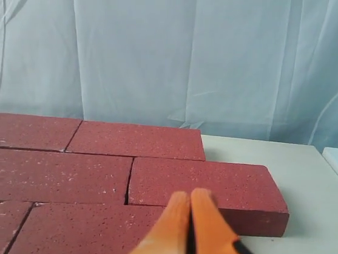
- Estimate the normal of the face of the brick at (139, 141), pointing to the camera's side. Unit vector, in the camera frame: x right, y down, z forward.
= (0.09, -0.88, -0.46)
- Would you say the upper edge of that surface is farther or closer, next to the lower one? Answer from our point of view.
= Farther.
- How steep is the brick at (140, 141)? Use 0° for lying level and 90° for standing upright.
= 0 degrees.
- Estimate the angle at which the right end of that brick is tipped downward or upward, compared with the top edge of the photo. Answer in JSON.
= {"direction": "down", "degrees": 5}
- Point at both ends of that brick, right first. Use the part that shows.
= (205, 146) and (68, 135)
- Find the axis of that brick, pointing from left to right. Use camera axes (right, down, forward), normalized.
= (1.00, 0.09, 0.03)
